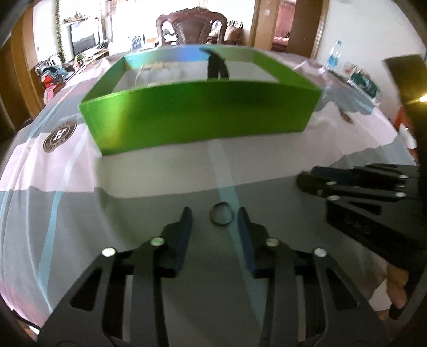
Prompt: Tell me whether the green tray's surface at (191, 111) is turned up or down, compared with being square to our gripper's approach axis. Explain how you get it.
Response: Normal (right, down, forward): (0.24, 0.80, -0.56)
Fingers: (-0.01, -0.29, 0.96)
Result: down

